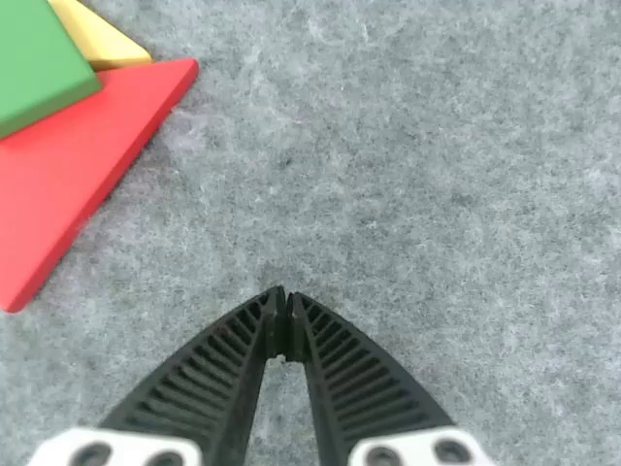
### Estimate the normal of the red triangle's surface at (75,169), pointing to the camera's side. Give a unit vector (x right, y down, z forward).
(0.14, -0.16, -0.98)

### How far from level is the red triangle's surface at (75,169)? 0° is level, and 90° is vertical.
1°

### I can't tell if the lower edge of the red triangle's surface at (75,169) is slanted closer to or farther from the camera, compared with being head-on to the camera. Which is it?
closer to the camera

